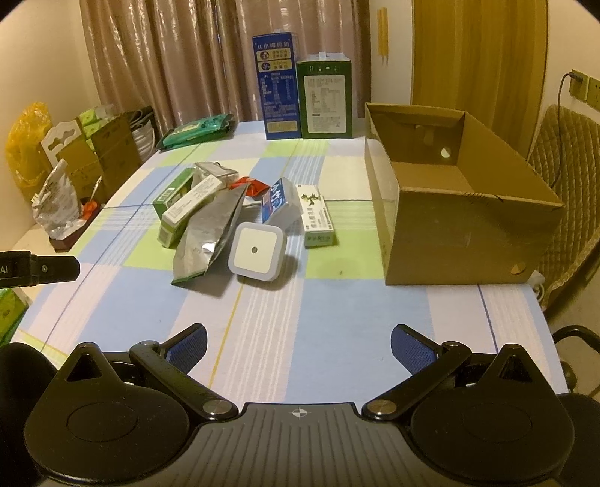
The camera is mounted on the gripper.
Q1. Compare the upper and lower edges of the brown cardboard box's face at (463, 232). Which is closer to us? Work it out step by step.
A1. Normal (right, down, forward): [-0.11, 0.66, -0.74]
Result: Upper

